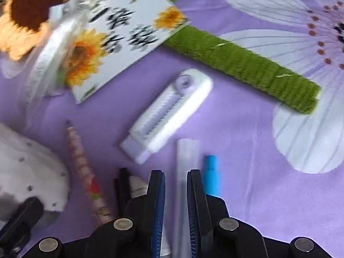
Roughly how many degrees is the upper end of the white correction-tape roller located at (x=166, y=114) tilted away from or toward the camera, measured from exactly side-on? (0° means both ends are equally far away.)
5 degrees away from the camera
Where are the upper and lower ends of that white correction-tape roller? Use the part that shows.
(x=204, y=72) and (x=128, y=156)
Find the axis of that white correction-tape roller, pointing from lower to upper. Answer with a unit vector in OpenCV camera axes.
[0.66, -0.75, 0.06]
